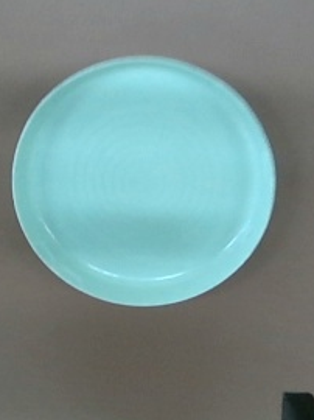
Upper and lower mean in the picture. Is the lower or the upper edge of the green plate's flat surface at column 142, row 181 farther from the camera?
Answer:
the lower edge
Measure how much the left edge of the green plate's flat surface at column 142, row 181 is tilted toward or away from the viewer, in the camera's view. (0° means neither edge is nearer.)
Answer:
2 degrees away from the viewer
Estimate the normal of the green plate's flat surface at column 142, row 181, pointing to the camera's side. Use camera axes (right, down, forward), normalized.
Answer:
[-0.01, 0.39, -0.92]
